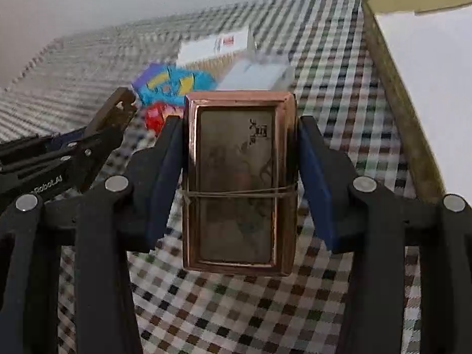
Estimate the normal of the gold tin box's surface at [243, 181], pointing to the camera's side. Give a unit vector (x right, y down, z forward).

x=-0.11, y=0.10, z=-0.99

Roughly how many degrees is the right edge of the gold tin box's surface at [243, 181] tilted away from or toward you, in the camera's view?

5 degrees toward me.

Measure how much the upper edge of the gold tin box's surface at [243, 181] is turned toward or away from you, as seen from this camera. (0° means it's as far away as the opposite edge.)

7 degrees toward me.

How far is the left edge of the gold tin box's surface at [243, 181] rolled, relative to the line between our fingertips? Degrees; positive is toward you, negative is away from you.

-6

